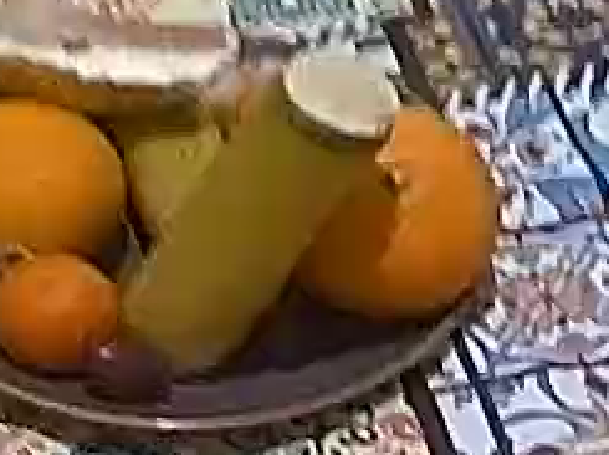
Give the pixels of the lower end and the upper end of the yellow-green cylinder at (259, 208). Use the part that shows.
(150, 356) and (364, 57)
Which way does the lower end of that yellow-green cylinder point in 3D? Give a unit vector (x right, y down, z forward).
x=-0.47, y=0.70, z=0.54
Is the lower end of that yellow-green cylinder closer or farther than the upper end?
Farther
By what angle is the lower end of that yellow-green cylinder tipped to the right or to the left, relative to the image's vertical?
Left by 36 degrees
